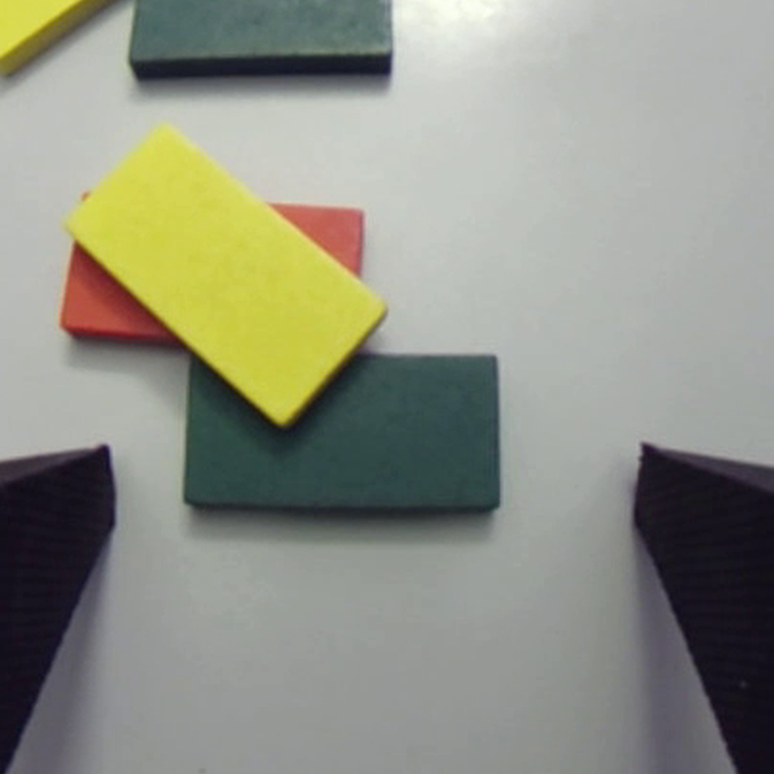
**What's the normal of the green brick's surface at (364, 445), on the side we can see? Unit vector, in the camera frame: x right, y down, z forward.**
x=0.06, y=-0.17, z=-0.98

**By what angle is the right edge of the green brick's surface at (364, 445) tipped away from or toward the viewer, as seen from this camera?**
2° away

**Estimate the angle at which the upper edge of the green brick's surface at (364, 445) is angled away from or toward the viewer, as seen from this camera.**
6° away

